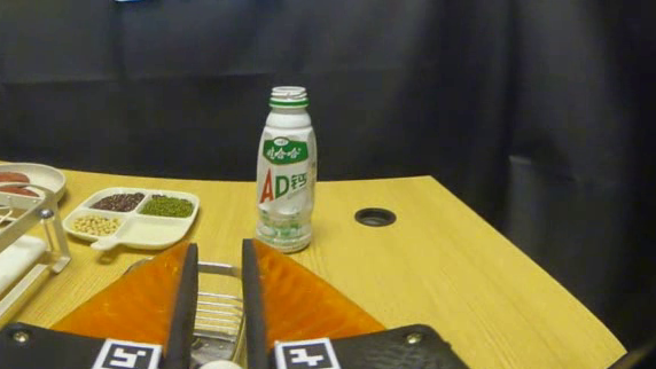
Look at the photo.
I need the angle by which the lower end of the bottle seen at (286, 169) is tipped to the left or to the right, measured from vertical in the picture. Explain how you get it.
Ends: lower (284, 252); upper (287, 86)
Result: To the left by 1°.

